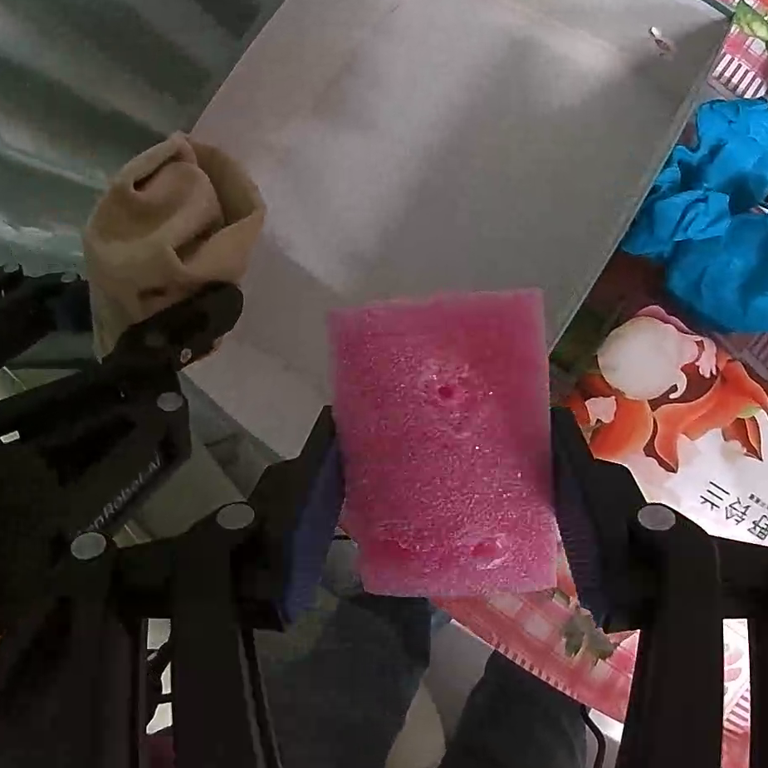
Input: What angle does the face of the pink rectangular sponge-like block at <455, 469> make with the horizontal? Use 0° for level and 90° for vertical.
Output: 5 degrees
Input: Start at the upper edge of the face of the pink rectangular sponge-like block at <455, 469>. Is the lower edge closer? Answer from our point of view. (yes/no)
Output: no
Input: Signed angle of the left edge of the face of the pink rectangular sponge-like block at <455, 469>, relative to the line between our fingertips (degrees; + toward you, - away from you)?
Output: -5
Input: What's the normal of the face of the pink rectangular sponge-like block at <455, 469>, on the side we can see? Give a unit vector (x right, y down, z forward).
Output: (-0.20, 0.14, -0.97)
